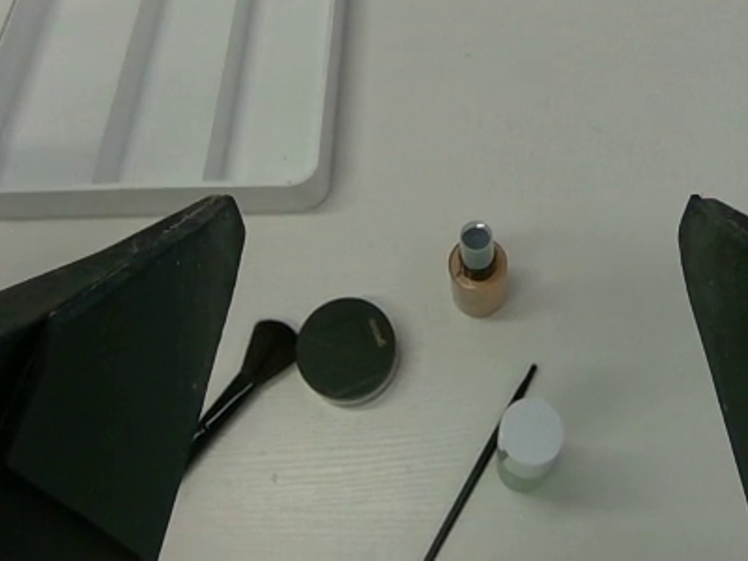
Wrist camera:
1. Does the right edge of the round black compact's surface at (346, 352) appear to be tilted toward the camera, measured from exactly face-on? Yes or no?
Yes.
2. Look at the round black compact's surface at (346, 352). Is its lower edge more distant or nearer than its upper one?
Nearer.
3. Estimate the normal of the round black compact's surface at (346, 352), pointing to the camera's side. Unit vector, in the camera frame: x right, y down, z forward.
[-0.16, -0.25, -0.96]
